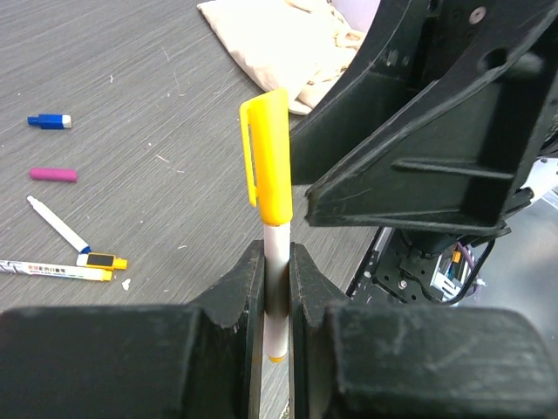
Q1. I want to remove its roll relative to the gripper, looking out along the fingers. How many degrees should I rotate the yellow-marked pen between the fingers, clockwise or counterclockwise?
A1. turn it 3 degrees clockwise

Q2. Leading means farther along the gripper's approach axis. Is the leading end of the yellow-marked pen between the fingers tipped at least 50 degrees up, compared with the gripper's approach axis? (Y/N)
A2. Y

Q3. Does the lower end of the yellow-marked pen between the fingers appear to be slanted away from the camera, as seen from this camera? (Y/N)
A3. Y

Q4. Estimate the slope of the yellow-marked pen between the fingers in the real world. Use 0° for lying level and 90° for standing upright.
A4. 50 degrees

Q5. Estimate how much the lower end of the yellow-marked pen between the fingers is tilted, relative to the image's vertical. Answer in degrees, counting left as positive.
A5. -3

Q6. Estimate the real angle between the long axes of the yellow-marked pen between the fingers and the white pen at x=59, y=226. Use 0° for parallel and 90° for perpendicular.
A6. 56 degrees

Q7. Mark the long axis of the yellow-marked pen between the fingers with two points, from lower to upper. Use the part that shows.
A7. x=281, y=361 and x=267, y=90

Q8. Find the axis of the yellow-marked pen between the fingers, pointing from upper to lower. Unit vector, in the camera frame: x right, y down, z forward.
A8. [0.04, 0.90, 0.43]

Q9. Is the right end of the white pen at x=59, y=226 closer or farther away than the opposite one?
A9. closer

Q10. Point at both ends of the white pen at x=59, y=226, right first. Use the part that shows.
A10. x=88, y=253 and x=28, y=197

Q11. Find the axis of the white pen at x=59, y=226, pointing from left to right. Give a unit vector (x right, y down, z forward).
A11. [0.77, 0.63, -0.11]

